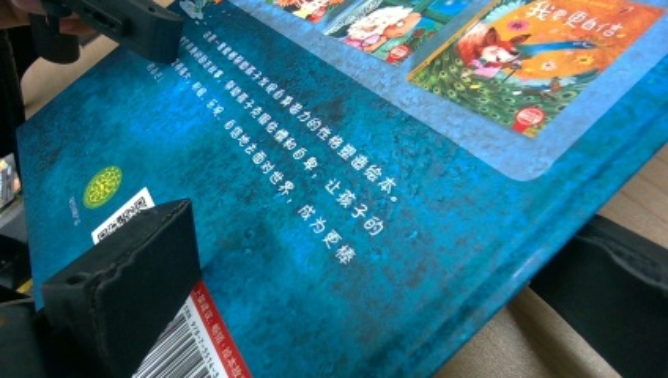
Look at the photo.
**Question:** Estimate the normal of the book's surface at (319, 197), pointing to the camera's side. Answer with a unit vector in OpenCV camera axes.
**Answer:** [-0.35, -0.46, -0.82]

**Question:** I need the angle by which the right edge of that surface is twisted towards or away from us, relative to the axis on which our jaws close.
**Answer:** 21 degrees towards

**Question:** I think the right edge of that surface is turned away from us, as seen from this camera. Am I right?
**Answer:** nope

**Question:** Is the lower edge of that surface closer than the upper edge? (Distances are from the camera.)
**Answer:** yep

